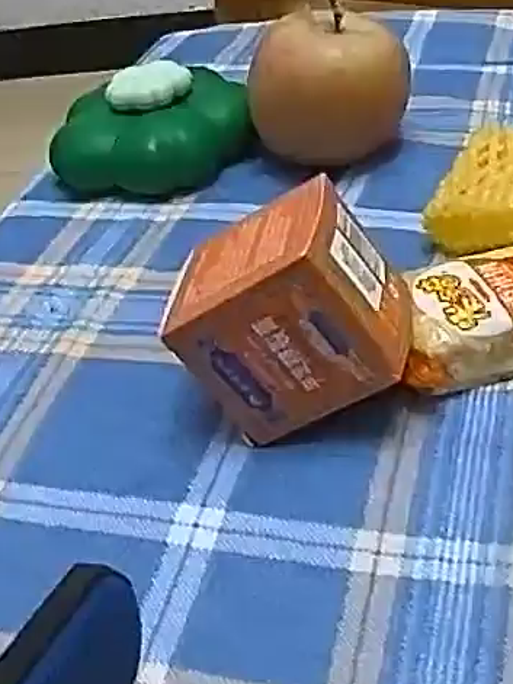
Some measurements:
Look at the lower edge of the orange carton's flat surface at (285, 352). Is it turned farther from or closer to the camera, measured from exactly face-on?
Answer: farther from the camera
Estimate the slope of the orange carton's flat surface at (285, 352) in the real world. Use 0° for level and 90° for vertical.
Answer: 87 deg
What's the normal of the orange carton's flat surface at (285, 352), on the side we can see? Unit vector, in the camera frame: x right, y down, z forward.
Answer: [-0.12, 0.59, -0.80]
